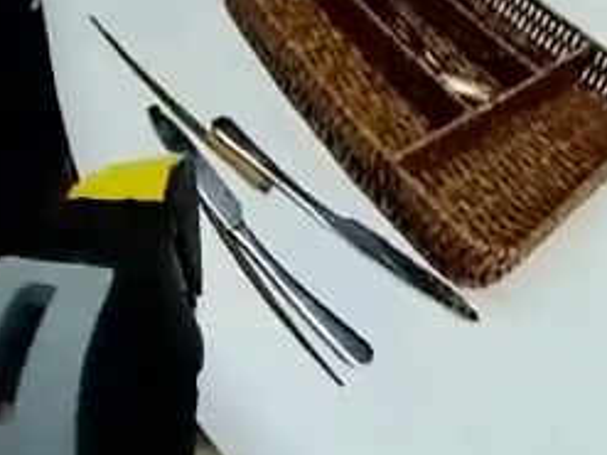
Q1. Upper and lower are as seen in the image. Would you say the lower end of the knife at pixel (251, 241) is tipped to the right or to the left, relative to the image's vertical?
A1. right

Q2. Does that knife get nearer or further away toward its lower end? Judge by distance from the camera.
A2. nearer

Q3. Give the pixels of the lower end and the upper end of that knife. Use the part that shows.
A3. (366, 363) and (156, 103)

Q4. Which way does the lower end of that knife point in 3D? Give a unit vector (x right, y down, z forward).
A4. (0.61, 0.72, -0.33)

